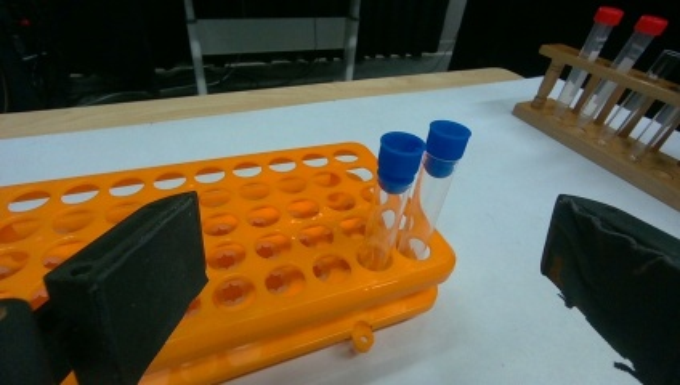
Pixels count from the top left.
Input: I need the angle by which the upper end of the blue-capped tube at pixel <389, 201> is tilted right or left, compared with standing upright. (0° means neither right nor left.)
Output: right by 1°
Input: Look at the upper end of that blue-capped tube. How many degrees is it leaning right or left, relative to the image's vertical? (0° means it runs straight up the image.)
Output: right by 15°
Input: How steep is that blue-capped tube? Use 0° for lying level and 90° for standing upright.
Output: 84°
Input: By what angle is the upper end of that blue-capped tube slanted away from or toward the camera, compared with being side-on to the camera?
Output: toward the camera by 47°
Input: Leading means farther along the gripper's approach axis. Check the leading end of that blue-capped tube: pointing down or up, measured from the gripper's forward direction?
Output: down
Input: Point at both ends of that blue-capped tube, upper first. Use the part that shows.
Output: <407, 133> and <370, 269>
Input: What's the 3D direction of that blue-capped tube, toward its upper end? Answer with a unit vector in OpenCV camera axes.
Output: [0.09, -0.70, -0.71]
